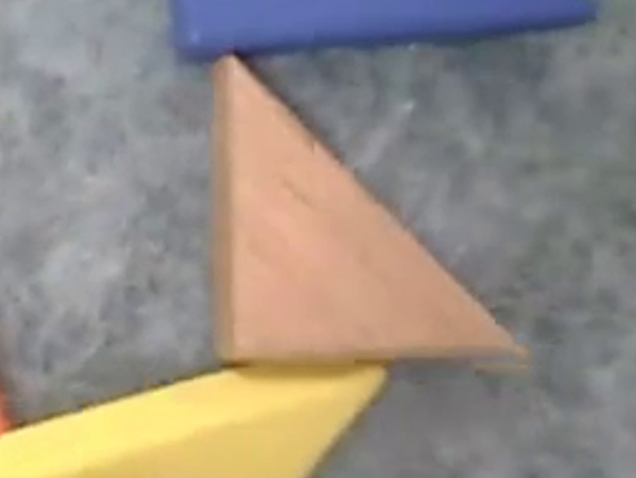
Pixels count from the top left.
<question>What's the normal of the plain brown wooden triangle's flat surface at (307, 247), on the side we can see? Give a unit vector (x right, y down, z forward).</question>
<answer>x=0.30, y=0.01, z=-0.95</answer>
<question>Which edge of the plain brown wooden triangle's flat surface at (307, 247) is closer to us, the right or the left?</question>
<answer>left</answer>
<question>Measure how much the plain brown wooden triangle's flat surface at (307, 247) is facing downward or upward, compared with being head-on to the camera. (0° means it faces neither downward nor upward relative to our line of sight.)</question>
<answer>1 deg down</answer>
